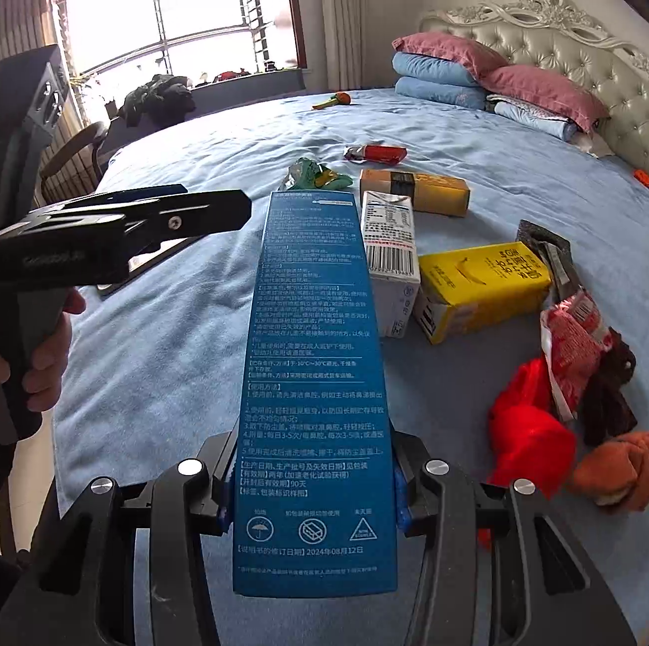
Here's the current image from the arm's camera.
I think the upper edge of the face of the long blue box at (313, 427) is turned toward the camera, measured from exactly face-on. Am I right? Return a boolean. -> false
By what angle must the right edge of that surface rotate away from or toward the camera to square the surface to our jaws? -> turn it toward the camera by 2°
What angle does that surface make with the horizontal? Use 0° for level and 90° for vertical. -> 10°
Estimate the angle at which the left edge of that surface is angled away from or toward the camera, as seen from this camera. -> toward by 3°
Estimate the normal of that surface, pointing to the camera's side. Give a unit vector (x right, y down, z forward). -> [0.08, -0.57, -0.82]
